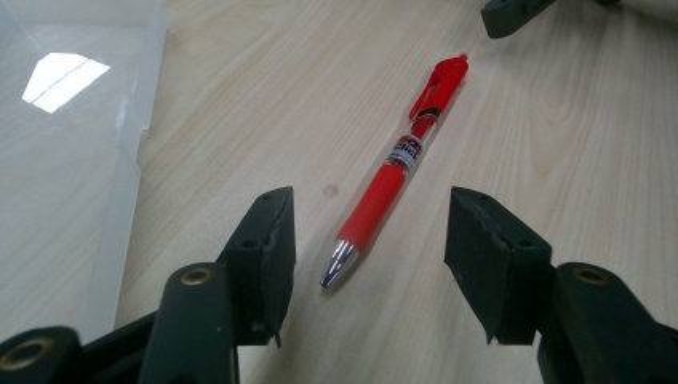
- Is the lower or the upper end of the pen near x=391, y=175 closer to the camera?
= lower
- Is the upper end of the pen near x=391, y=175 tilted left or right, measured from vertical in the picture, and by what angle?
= 30 degrees right
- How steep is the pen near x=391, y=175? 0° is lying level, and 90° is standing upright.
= 1 degree
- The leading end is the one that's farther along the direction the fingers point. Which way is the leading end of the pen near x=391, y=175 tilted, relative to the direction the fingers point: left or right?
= right
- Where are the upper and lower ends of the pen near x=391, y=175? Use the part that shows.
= x=461, y=53 and x=326, y=288
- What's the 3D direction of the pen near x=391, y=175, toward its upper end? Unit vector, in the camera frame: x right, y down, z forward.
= [0.48, -0.72, 0.50]
